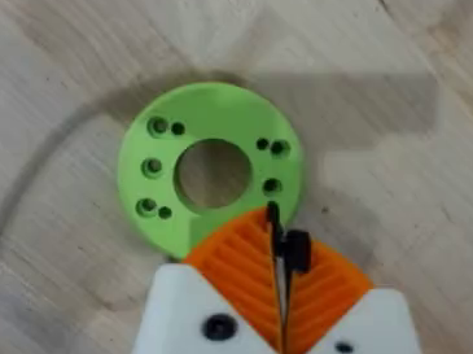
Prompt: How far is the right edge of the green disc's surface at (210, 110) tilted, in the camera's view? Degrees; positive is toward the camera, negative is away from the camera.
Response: -1

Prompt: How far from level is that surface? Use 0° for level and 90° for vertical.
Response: 1°

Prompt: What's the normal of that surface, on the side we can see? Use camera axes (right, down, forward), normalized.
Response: x=0.07, y=0.14, z=-0.99

